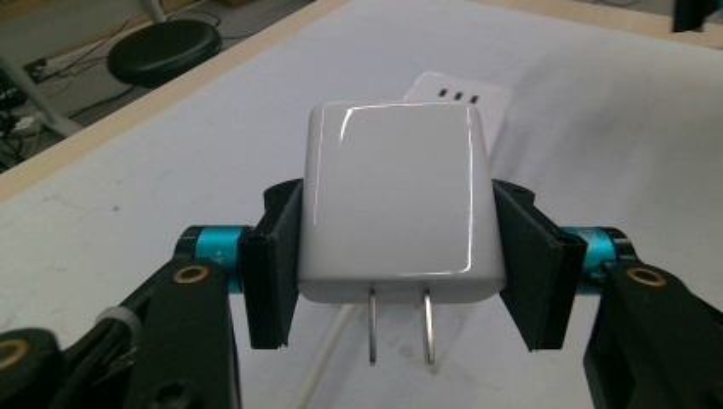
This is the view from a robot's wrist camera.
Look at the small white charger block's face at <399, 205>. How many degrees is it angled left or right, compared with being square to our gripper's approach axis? 3 degrees left
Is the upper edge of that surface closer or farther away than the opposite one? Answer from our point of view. farther away
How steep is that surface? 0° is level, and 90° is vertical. 16 degrees
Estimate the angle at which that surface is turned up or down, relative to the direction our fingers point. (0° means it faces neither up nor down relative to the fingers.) 43 degrees up
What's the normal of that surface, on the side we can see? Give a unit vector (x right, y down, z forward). (-0.04, -0.43, -0.90)
